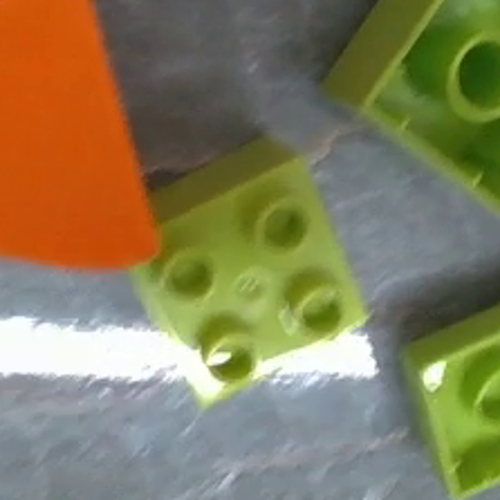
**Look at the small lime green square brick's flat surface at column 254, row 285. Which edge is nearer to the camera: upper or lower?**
Upper

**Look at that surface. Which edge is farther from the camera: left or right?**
Right

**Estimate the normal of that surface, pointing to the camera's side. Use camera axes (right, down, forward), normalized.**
x=0.28, y=0.25, z=-0.93

